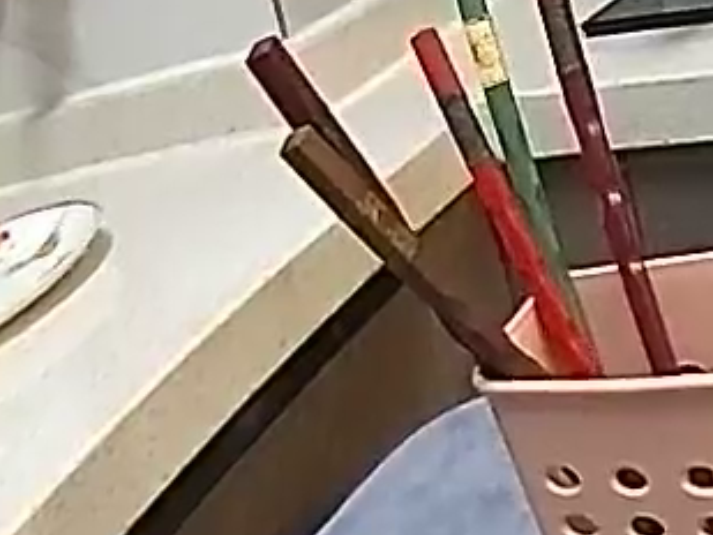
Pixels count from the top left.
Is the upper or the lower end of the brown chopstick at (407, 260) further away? The lower end
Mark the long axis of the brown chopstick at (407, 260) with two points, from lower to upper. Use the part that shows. (526, 391) and (292, 127)
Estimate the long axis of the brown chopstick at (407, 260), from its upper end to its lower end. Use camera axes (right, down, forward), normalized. [0.59, 0.61, 0.52]
